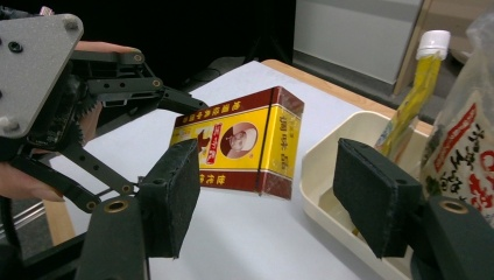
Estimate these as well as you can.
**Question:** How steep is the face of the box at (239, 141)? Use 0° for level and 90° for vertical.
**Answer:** 43°

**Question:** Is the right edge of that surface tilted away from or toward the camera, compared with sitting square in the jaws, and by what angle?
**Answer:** 46° toward

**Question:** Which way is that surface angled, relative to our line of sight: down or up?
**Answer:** up

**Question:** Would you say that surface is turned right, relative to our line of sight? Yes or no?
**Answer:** no

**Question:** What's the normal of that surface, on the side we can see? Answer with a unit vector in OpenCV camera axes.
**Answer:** [-0.71, -0.30, -0.63]

